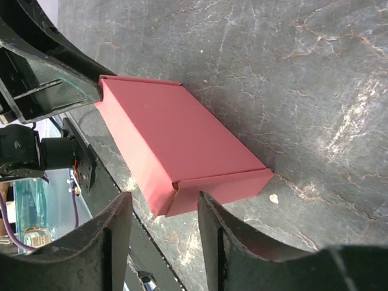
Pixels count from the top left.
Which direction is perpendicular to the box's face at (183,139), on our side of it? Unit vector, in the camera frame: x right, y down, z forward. (0.36, -0.79, -0.50)
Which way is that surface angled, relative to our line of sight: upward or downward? Up.
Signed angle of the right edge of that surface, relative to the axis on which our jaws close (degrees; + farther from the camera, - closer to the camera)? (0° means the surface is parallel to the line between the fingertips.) 18
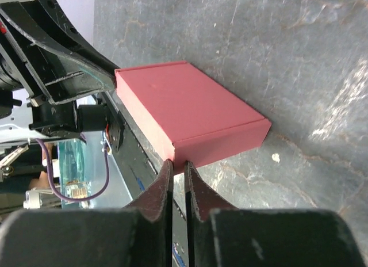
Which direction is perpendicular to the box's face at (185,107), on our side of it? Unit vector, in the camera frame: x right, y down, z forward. (0.08, -0.79, -0.61)
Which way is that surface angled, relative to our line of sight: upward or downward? Up.
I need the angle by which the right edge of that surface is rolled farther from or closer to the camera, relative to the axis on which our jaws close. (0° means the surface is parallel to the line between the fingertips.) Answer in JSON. {"direction": "farther", "degrees": 4}
